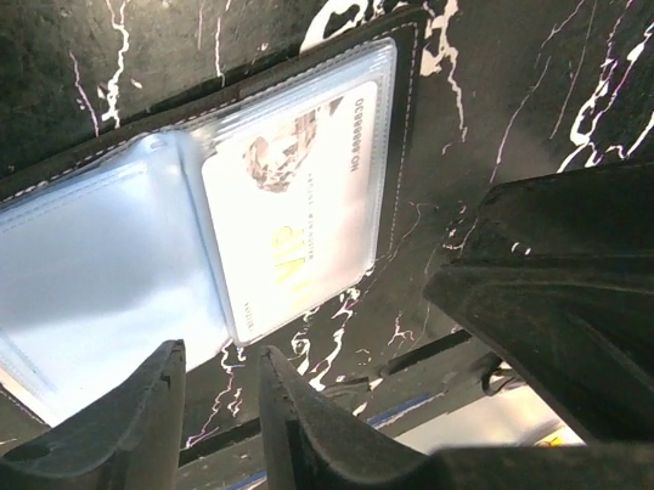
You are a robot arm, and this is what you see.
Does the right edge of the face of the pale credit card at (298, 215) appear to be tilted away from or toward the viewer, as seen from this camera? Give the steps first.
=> Normal (right, down, forward): x=0.55, y=0.64, z=-0.53
Result: Away from the viewer
